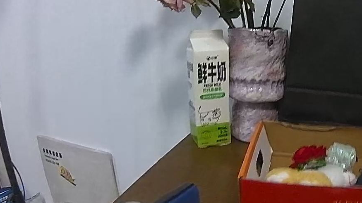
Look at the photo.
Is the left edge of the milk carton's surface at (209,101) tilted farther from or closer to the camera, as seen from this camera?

closer to the camera

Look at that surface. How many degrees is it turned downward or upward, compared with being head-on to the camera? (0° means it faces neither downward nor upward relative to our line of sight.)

14° downward

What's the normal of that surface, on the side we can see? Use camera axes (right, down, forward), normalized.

(0.16, 0.24, -0.96)

